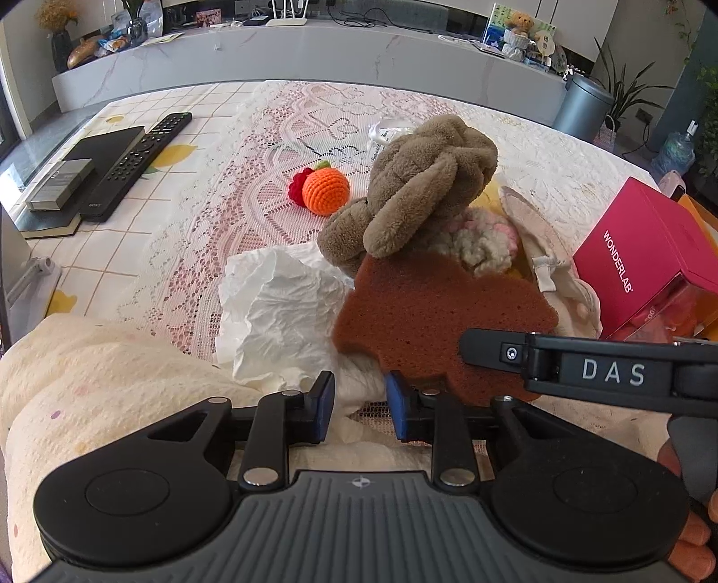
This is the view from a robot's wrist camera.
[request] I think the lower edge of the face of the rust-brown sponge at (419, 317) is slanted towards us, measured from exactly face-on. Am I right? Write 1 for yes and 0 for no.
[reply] 1
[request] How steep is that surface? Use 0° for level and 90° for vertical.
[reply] 12°
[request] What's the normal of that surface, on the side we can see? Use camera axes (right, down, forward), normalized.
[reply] (-0.02, -0.41, -0.91)
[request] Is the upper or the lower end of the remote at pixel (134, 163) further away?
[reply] the upper end
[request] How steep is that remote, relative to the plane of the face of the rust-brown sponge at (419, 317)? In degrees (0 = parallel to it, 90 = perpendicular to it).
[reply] 11°
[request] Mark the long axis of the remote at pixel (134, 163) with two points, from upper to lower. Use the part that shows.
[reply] (188, 110) and (86, 222)
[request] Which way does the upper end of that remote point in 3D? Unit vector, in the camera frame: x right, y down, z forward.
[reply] (0.13, -0.81, 0.57)
